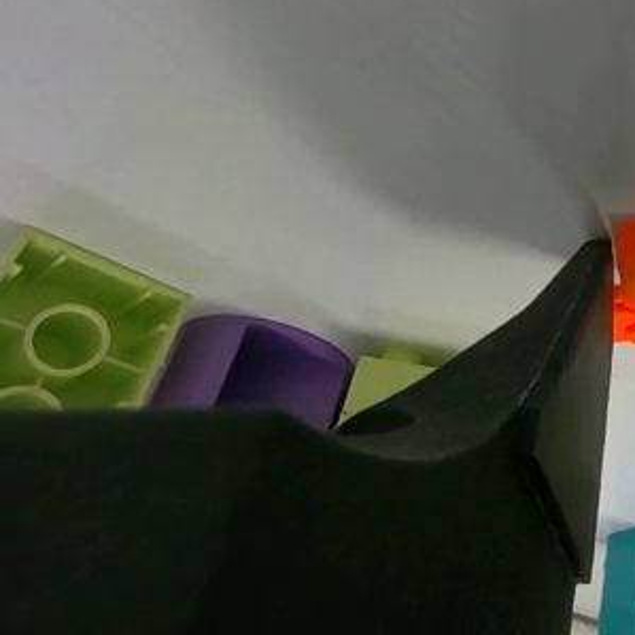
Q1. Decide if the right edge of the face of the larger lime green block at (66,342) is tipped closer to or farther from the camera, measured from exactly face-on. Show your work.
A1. Normal (right, down, forward): [0.51, -0.16, -0.84]
Result: Farther from the camera.

